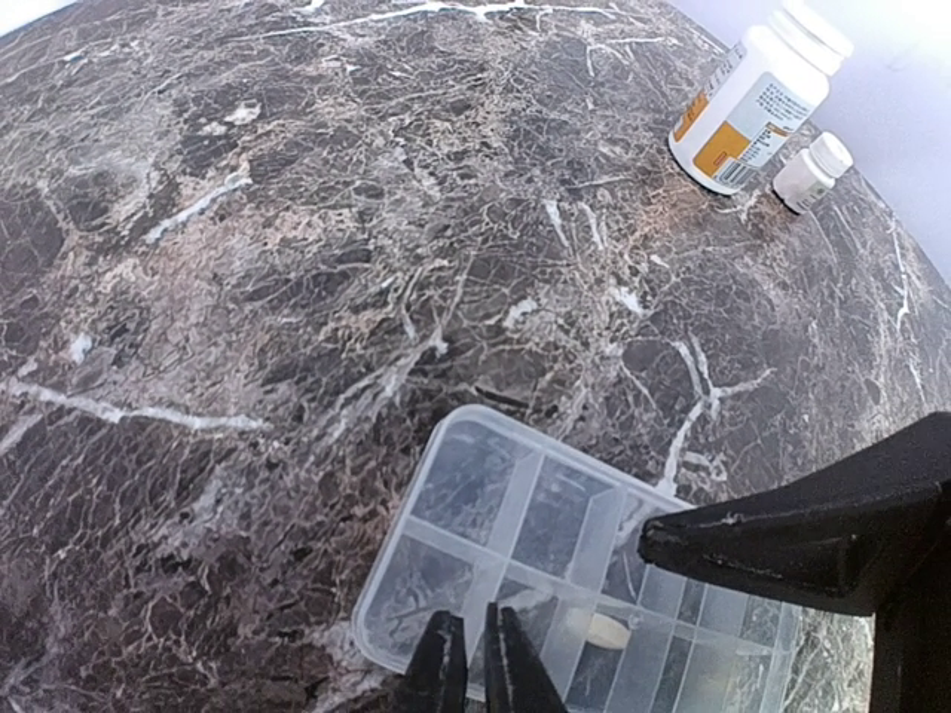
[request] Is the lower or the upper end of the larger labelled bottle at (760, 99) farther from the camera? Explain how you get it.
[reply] Ends: upper (822, 17); lower (696, 180)
Axis, lower to upper (right, down, forward): x=0.32, y=-0.49, z=-0.81
Result: The lower end.
